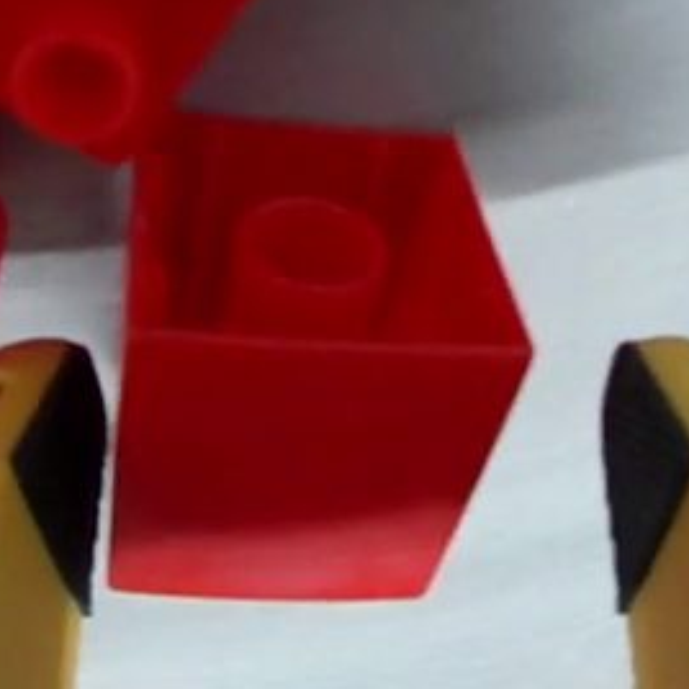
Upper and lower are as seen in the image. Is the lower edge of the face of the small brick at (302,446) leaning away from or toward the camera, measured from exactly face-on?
Away from the camera
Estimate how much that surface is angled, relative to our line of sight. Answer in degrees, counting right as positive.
7
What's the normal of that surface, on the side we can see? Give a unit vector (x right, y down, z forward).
(0.12, 0.67, -0.74)
